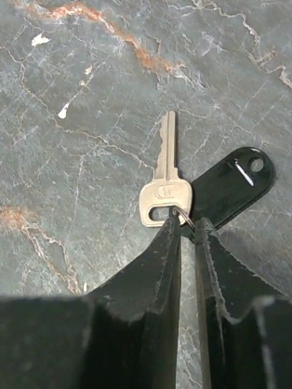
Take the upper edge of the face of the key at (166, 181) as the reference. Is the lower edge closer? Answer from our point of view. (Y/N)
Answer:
Y
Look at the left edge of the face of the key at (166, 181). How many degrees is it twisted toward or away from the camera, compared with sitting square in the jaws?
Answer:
Away from the camera by 18°
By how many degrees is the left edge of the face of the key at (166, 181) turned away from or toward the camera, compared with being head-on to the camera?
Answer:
Away from the camera by 22°
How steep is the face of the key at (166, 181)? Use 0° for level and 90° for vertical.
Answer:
5°
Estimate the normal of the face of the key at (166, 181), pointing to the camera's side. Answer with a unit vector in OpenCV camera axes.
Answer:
[-0.41, -0.27, -0.87]
